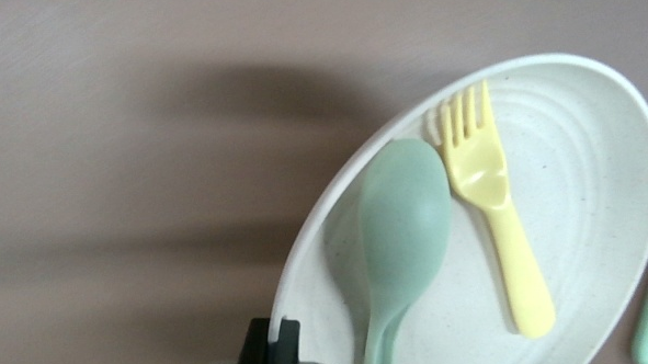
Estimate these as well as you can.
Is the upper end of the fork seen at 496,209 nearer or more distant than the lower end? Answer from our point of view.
Nearer.

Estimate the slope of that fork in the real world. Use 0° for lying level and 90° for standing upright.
0°.

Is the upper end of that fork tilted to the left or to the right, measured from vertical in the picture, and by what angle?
21° left.

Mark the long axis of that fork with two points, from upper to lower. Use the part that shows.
451,94 and 545,335

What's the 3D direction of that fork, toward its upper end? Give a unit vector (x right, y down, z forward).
[-0.46, -0.81, -0.36]

